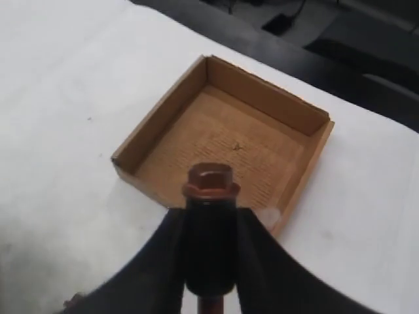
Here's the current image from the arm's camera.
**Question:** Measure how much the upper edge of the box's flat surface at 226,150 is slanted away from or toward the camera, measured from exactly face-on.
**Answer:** 28 deg away

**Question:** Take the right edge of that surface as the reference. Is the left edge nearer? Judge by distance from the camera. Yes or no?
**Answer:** Yes

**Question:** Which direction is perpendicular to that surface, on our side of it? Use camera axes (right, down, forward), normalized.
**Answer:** (0.08, -0.45, -0.89)

